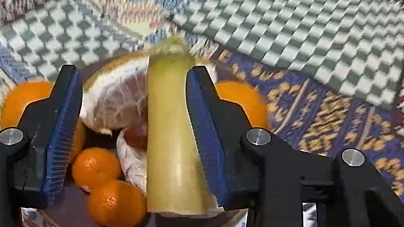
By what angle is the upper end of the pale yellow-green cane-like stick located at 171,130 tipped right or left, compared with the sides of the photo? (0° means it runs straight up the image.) 3° left
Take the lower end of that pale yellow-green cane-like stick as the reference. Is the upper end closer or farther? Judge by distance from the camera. farther
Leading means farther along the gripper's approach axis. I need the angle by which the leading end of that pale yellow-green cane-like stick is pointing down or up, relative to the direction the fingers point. 30° up
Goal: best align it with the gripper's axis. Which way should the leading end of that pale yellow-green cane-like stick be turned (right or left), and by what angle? 0°
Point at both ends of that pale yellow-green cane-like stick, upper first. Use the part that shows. 165,39 and 175,219
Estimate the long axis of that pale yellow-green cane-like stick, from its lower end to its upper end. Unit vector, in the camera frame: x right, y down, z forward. x=-0.12, y=-0.91, z=0.40
